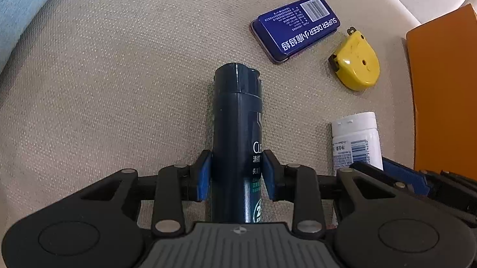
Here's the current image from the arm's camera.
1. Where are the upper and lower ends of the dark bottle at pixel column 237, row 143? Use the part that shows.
column 239, row 62 and column 235, row 223
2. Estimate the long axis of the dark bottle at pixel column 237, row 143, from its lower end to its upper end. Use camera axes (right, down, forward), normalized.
(0.03, -0.99, 0.11)
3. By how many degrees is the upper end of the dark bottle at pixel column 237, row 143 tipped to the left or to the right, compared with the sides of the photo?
1 degree right.
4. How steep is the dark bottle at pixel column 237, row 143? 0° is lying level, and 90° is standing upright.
2 degrees.
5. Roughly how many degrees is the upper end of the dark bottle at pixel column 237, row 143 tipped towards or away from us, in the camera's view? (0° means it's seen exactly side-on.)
4 degrees away.
